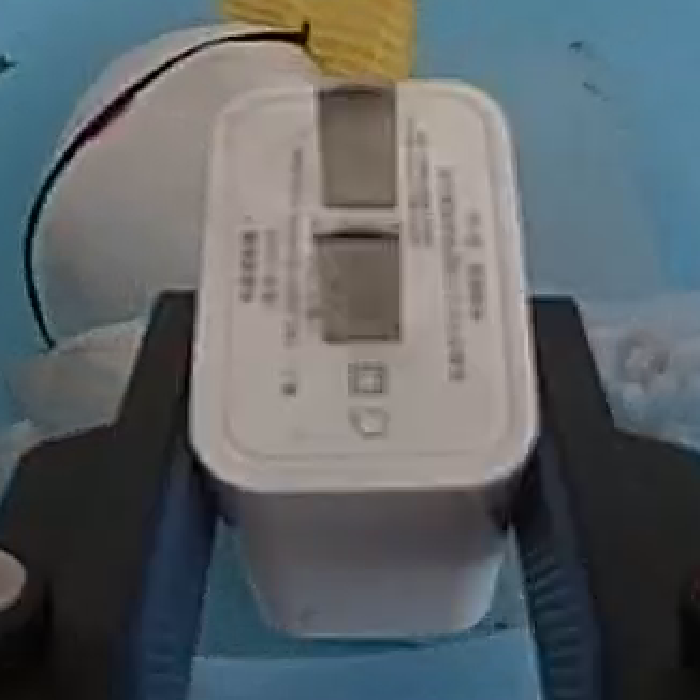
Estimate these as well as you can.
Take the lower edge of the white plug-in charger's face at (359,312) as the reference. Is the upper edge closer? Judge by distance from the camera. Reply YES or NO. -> NO
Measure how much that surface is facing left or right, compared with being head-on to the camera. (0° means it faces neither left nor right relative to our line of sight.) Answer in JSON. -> {"direction": "right", "degrees": 1}
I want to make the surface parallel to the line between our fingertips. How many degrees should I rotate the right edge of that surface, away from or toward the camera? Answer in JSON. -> {"turn": "toward", "degrees": 1}
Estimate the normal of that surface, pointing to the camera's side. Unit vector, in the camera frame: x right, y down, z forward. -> x=0.01, y=-0.43, z=-0.90
